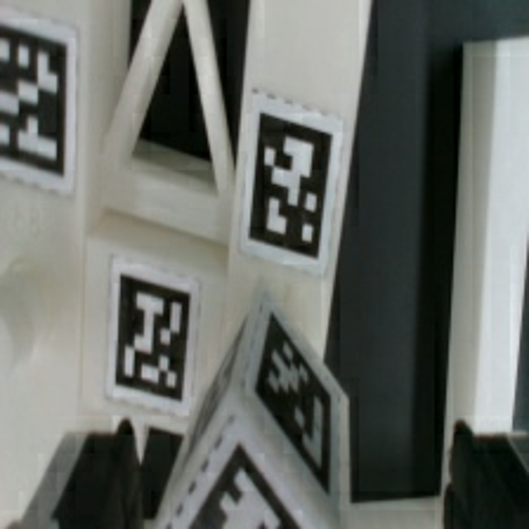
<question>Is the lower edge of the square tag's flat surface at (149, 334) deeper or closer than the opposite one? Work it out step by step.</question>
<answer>Normal (right, down, forward): (0.02, 0.27, -0.96)
Result: deeper</answer>
